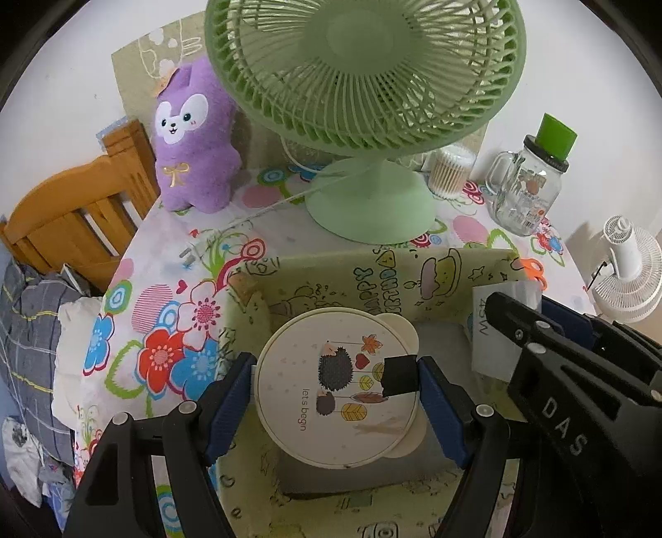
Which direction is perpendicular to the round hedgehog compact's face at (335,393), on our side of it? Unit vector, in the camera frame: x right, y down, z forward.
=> [0.07, -0.54, -0.84]
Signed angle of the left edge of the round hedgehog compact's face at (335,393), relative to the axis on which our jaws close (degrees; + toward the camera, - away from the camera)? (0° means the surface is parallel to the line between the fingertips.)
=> 4
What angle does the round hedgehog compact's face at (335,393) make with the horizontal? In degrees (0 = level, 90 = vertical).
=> 6 degrees
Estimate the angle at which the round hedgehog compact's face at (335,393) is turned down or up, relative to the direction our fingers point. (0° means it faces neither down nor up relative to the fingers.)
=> up by 44 degrees
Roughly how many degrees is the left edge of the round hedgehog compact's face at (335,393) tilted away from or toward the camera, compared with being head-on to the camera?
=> toward by 5 degrees
